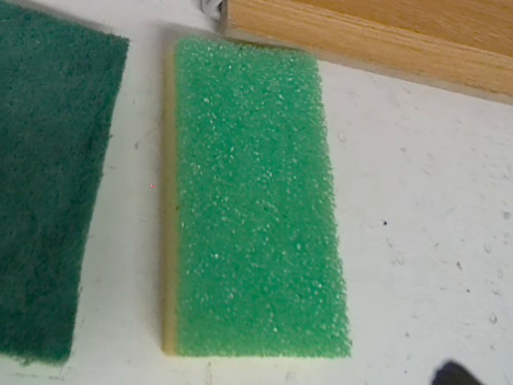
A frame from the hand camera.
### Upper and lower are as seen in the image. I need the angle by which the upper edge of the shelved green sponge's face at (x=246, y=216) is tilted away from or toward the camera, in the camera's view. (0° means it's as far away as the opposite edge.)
12 deg away from the camera.

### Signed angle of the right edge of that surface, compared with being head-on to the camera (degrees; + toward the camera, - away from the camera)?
-26

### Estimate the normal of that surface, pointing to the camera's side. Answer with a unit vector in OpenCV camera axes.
[0.44, -0.21, -0.87]

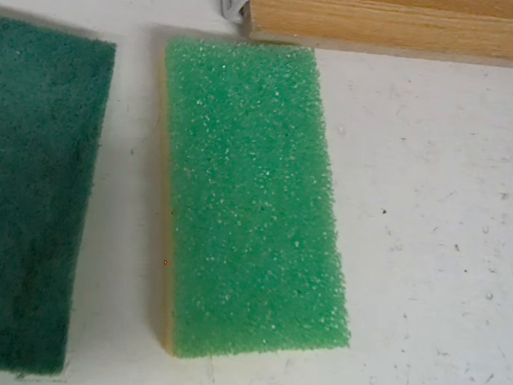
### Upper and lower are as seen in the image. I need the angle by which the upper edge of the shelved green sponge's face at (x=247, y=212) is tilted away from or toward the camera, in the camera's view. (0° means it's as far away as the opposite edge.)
9 deg away from the camera.

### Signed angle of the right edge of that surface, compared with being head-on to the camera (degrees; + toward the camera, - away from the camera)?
-23

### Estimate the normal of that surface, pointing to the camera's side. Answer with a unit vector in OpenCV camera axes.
[0.40, -0.19, -0.90]

